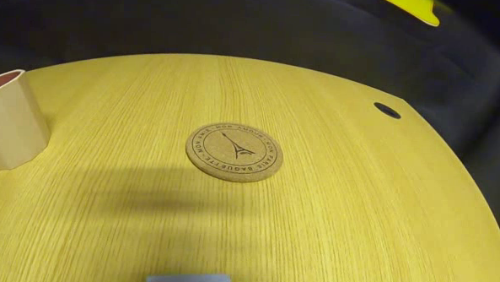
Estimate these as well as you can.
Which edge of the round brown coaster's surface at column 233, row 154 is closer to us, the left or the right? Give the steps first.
Normal (right, down, forward): [0.18, -0.80, -0.58]
Result: Left
